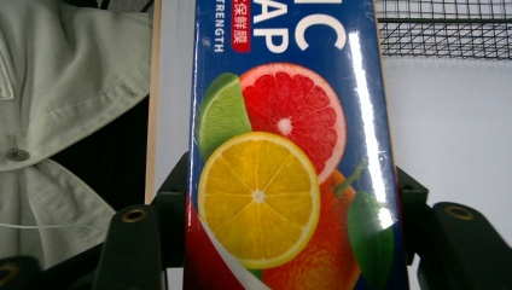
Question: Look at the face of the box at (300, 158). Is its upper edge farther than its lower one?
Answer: yes

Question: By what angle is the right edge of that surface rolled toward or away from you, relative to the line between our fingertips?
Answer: toward by 3 deg

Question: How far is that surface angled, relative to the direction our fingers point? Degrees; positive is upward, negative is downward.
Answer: 30

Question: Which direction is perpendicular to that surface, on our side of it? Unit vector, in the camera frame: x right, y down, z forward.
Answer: (-0.04, -0.21, -0.98)

